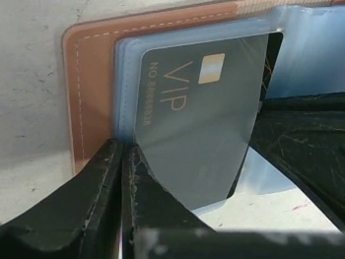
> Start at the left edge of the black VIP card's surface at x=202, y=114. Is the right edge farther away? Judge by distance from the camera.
Yes
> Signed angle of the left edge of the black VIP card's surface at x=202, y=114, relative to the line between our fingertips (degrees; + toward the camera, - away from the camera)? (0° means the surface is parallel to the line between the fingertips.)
23
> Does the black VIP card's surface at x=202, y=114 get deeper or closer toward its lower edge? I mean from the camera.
Deeper
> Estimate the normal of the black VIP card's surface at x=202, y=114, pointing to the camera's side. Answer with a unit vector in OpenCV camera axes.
(0.44, 0.58, -0.68)
